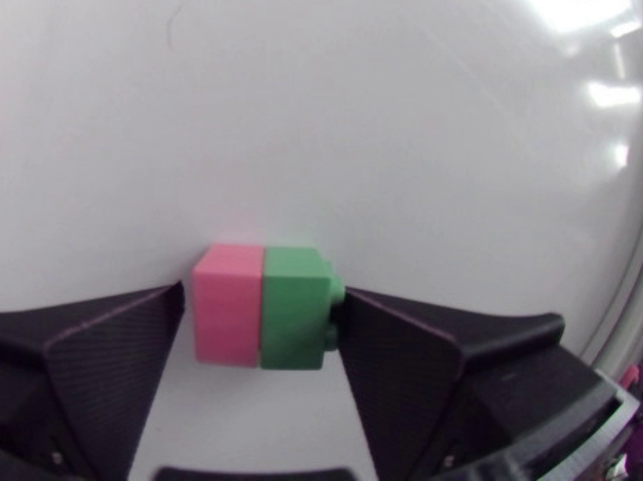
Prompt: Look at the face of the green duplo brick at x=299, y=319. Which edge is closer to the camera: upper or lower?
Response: Upper

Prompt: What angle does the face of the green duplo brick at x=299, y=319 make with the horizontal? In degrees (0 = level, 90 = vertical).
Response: 1 degree

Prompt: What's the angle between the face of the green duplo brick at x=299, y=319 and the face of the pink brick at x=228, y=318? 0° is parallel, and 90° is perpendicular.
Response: 1 degree

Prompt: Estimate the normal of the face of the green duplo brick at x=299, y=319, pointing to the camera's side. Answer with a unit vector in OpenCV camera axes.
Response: (0.15, 0.20, -0.97)

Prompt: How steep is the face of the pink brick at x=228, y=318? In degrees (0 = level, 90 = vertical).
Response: 0 degrees

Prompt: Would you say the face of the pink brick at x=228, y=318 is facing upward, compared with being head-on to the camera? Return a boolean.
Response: False

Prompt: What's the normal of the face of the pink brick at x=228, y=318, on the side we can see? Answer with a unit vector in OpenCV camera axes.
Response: (0.14, 0.21, -0.97)

